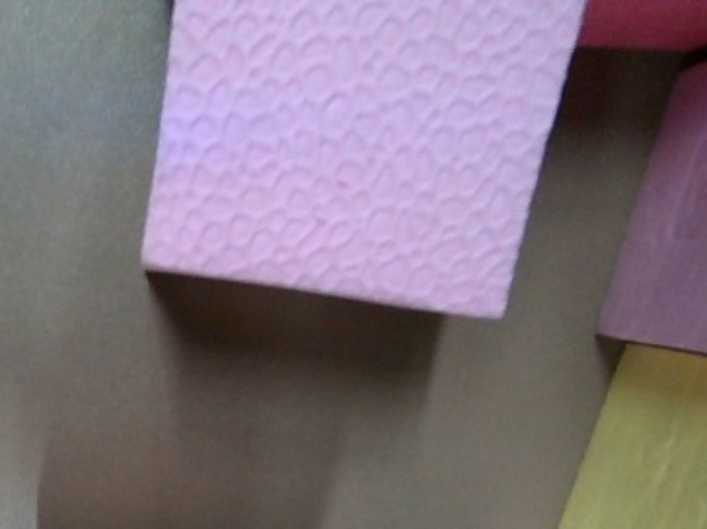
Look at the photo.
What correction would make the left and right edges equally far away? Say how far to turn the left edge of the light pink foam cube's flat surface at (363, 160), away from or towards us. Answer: Turn it 14 deg away from us
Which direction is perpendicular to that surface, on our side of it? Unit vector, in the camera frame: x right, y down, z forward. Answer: (0.24, 0.00, -0.97)
